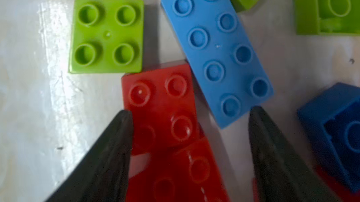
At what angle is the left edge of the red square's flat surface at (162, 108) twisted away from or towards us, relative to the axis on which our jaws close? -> 9 degrees towards.
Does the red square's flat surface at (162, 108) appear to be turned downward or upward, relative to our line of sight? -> Down.
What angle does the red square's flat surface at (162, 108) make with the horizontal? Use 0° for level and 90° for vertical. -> 1 degree.
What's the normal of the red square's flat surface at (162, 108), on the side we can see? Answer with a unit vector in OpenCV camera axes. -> [0.10, 0.22, -0.97]
